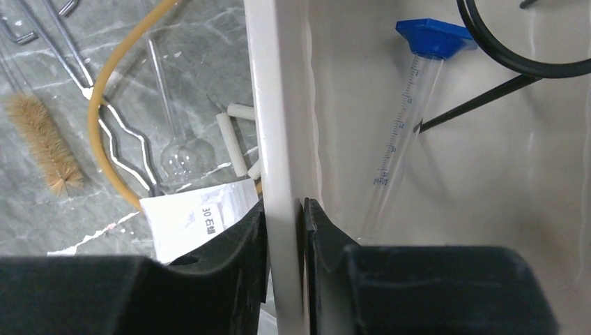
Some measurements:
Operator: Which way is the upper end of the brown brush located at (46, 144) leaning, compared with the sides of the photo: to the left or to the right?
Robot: To the left.
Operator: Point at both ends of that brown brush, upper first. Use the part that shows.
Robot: (15, 93) and (73, 189)
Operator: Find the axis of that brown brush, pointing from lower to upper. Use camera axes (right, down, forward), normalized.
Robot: [-0.48, -0.87, -0.05]
